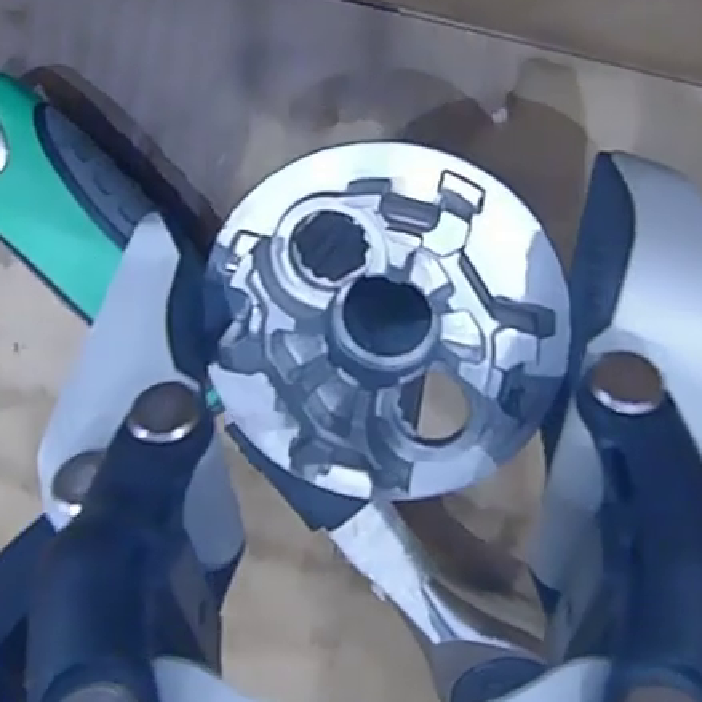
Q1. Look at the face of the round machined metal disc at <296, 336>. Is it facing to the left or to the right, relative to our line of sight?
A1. left

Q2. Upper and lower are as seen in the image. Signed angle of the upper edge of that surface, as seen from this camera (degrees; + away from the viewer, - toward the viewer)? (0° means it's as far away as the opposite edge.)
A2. -10

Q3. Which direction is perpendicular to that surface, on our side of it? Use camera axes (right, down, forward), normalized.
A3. x=-0.18, y=0.19, z=-0.96

